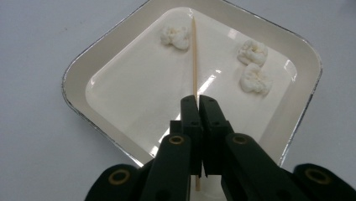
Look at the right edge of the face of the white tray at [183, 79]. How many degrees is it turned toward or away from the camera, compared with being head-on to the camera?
3° away
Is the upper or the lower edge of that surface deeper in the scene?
Upper
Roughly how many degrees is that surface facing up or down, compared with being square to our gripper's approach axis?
43° up
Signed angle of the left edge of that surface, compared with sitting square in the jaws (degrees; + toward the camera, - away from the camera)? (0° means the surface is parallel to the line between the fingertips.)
1
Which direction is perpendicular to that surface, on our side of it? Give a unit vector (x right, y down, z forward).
(0.02, -0.43, -0.90)
